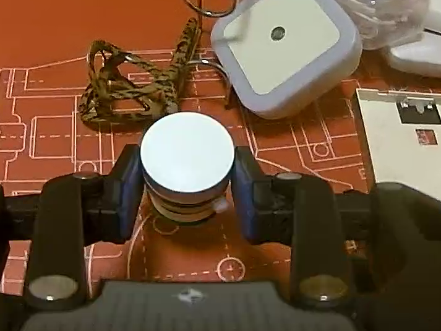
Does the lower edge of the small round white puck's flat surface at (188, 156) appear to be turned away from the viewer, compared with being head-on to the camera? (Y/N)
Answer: N
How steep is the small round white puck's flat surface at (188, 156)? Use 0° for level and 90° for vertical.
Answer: 4 degrees.
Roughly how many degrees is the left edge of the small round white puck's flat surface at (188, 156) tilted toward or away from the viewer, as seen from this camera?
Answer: Toward by 1 degree.
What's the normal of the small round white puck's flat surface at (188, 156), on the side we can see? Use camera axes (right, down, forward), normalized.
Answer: x=0.06, y=-0.50, z=-0.87
